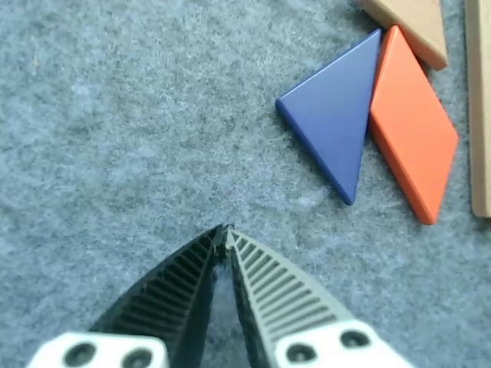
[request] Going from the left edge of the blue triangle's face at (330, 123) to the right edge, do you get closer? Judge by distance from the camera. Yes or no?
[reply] No.
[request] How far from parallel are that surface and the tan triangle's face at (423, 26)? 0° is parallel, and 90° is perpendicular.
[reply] 2°.
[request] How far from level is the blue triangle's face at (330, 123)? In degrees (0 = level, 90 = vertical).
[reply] 3°.
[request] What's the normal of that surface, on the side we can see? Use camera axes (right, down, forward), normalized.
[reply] x=0.08, y=0.02, z=-1.00
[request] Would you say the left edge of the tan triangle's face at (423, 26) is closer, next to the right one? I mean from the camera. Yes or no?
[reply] Yes.
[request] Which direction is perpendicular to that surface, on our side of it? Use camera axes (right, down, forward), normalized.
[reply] x=0.09, y=-0.02, z=-1.00
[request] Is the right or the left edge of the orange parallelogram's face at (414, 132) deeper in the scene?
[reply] Right.
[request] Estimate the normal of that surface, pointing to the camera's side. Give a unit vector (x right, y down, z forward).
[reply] x=0.07, y=-0.03, z=-1.00
